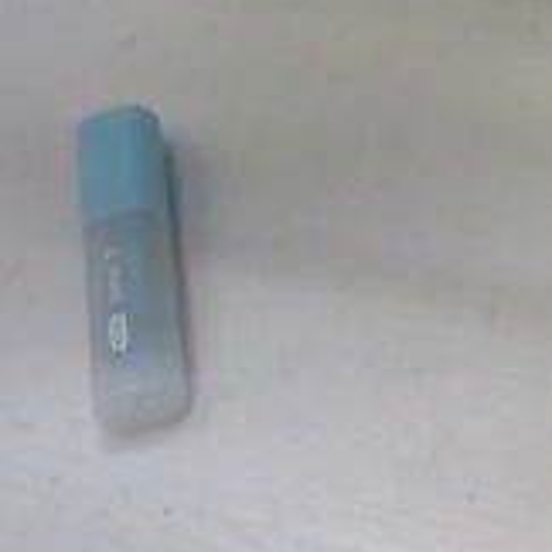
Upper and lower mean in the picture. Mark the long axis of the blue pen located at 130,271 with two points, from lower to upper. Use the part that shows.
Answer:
147,432 and 113,106
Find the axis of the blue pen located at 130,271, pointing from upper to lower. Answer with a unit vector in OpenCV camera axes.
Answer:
x=0.10, y=0.81, z=-0.58
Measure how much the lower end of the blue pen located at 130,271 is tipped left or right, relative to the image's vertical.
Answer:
Right by 6 degrees.
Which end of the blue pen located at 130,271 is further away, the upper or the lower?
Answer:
Upper.
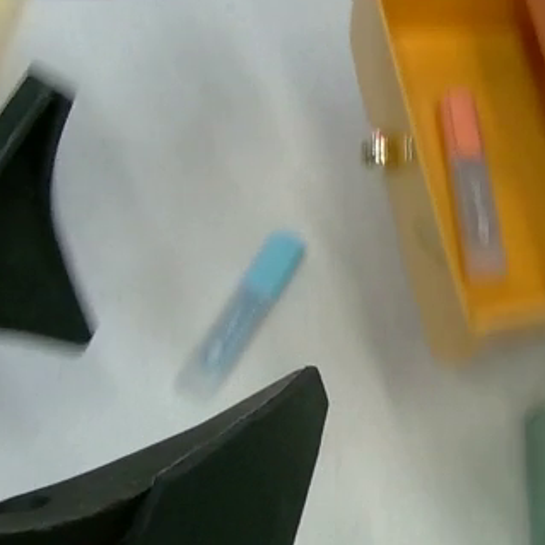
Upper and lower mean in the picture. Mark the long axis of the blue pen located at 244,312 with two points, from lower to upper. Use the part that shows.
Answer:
193,393 and 293,234
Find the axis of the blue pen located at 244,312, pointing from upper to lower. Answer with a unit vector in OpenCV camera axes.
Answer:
x=-0.51, y=0.85, z=-0.09
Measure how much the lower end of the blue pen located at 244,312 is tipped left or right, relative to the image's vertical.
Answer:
Left by 32 degrees.
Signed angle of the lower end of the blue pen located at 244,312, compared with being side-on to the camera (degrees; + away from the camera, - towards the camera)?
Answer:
-1
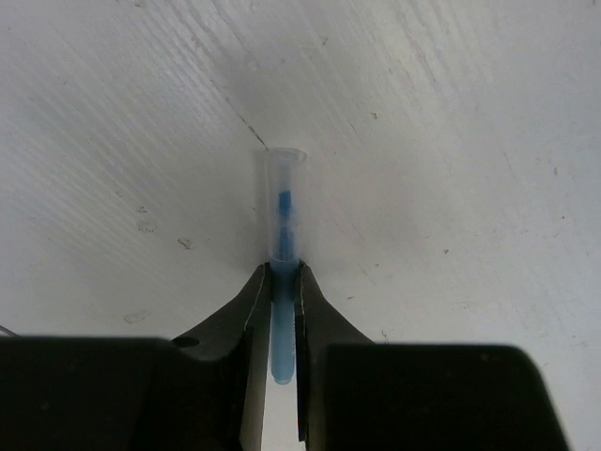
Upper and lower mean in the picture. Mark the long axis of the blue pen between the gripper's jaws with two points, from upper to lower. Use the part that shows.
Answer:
286,149 and 281,383
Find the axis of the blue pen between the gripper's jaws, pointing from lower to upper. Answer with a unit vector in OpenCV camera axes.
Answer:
x=0.04, y=-0.87, z=-0.49
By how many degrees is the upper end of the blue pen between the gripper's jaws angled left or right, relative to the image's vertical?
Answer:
Right by 1 degree.
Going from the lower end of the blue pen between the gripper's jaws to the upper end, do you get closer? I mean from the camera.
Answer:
Yep.
